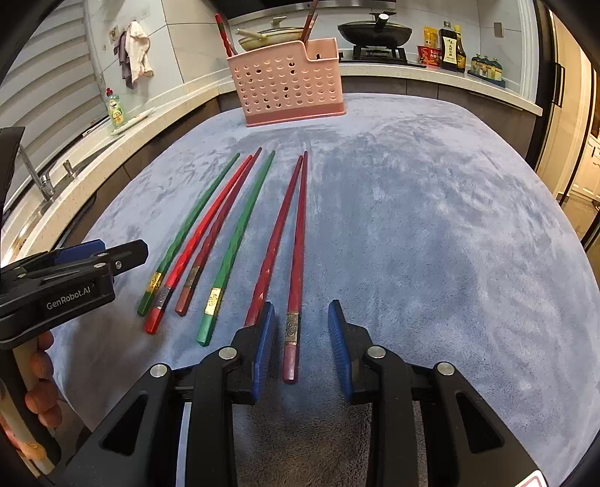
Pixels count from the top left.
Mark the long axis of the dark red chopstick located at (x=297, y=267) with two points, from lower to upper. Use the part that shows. (x=289, y=383) and (x=306, y=151)
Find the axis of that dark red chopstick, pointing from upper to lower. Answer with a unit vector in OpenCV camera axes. [-0.05, 0.73, -0.68]
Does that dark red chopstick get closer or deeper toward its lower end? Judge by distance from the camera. closer
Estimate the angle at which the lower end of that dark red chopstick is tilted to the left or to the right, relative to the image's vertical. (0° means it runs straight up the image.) left by 4°
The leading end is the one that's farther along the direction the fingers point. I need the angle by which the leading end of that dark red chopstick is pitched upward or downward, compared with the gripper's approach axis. up by 34°
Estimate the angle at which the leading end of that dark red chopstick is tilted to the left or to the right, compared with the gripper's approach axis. right by 3°
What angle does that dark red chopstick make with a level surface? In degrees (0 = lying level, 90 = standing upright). 1°
